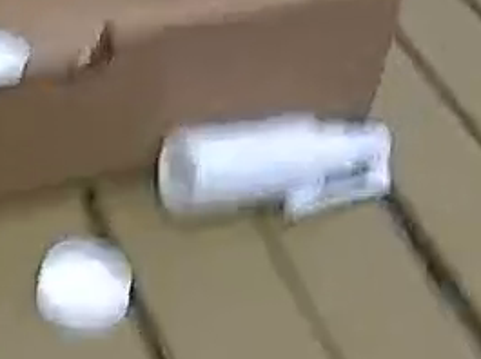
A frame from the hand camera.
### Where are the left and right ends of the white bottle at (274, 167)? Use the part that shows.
(155, 175) and (393, 158)

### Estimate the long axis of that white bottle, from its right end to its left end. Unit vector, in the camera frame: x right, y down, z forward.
x=-0.83, y=0.07, z=-0.55

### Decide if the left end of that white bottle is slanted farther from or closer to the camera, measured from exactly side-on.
Closer

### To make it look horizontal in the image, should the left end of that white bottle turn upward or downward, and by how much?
Turn it 4 degrees up

